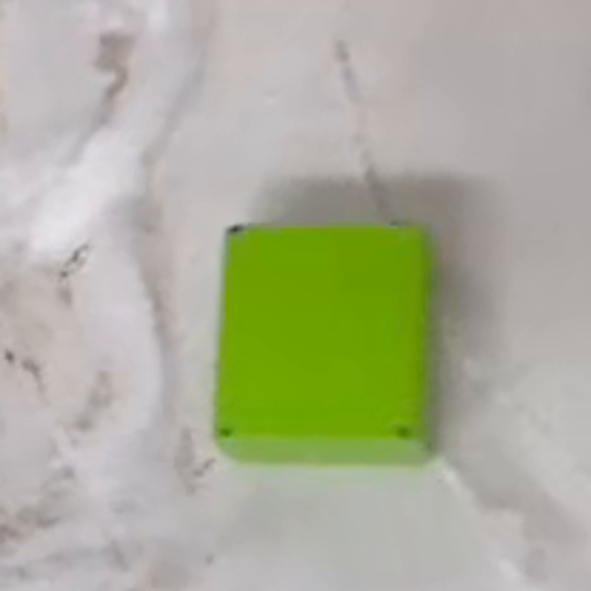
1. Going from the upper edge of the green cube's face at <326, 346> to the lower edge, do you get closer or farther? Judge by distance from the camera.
closer
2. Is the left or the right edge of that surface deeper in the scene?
left
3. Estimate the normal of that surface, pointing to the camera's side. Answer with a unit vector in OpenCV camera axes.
(-0.21, -0.29, -0.93)
